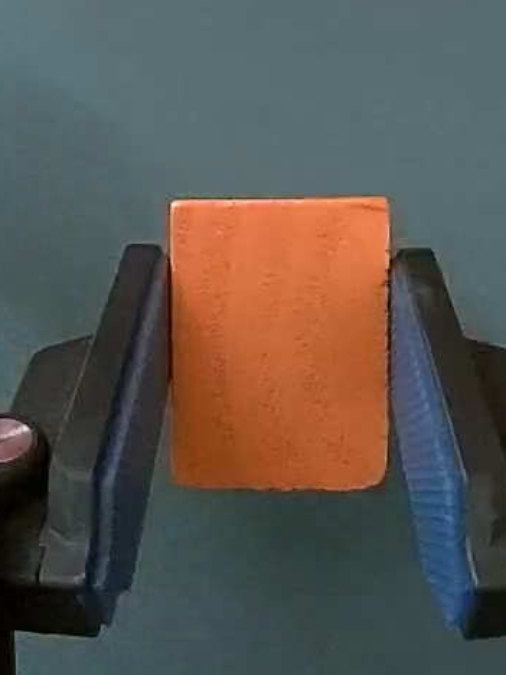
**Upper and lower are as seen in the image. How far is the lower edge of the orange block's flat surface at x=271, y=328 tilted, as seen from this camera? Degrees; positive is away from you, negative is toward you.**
3

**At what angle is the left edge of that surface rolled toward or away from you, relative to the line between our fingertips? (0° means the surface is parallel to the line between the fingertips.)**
Away by 7 deg.

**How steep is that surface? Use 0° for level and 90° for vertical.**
27 deg.

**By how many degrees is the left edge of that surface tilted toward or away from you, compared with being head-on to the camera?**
Away by 7 deg.

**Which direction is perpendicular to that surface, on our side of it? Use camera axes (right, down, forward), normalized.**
x=-0.14, y=0.06, z=-0.99

